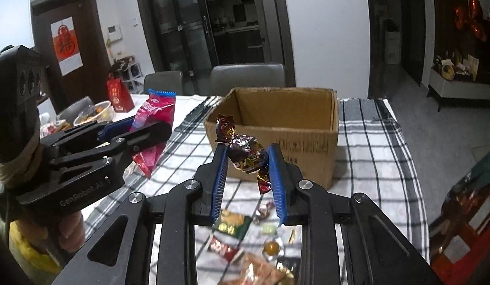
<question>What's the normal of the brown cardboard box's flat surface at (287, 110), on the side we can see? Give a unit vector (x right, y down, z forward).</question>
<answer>(-0.37, 0.64, -0.67)</answer>
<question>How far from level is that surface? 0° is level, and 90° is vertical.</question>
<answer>90°</answer>
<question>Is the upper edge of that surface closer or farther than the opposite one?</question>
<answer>Closer</answer>
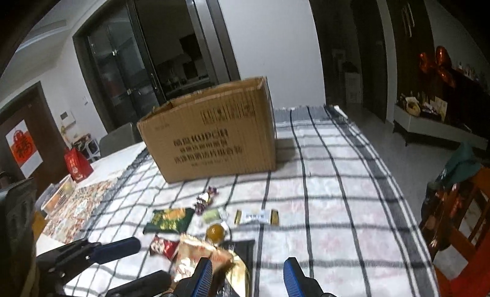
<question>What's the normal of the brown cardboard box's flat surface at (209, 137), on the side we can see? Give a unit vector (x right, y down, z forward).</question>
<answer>(-0.15, 0.50, -0.85)</answer>
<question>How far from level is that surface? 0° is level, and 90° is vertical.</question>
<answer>89°</answer>
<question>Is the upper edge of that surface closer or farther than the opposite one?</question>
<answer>Closer</answer>
